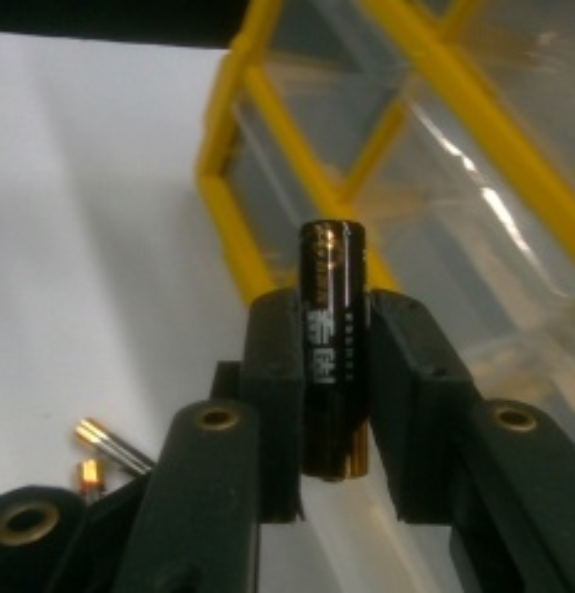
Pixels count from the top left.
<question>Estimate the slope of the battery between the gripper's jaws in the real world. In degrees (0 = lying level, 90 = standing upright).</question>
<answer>19°</answer>
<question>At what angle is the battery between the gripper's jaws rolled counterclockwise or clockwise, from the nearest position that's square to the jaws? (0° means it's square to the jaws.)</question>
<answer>Counterclockwise by 1°</answer>
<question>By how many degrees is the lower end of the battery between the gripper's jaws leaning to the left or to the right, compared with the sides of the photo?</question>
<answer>To the right by 2°</answer>
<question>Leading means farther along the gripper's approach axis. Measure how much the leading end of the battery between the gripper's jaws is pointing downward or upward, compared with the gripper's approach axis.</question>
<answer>Upward by 56°</answer>
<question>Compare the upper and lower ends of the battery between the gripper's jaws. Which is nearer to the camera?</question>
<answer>The lower end</answer>
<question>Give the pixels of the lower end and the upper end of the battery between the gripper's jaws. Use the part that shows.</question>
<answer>341,480 and 330,220</answer>
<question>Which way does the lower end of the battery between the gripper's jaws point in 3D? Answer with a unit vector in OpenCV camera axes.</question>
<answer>[0.02, 0.96, -0.27]</answer>
